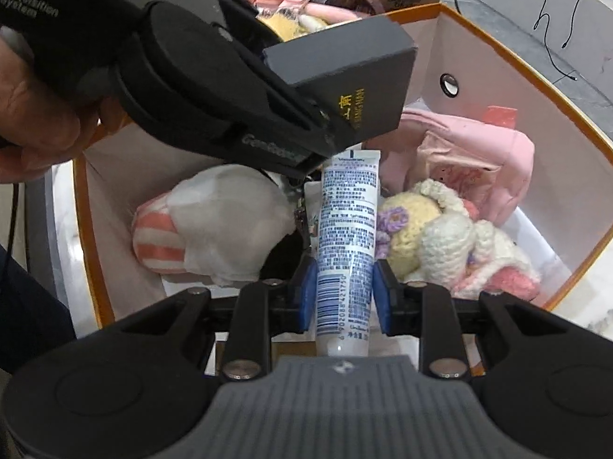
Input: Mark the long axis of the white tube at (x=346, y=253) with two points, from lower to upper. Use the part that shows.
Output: (x=337, y=356) and (x=354, y=148)
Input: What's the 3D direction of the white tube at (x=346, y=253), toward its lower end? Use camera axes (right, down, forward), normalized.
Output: [-0.12, 0.94, -0.32]
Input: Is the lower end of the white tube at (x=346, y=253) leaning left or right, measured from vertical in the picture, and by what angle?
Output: Left by 4 deg.
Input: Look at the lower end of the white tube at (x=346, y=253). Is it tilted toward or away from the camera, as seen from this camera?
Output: Toward.
